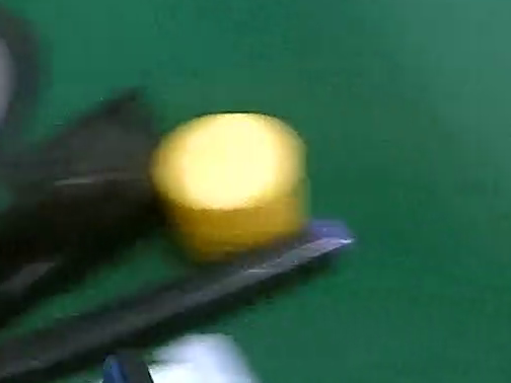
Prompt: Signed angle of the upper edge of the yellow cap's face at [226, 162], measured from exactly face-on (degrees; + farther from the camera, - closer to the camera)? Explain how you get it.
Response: Normal (right, down, forward): [-0.08, -0.61, -0.79]
Result: 40

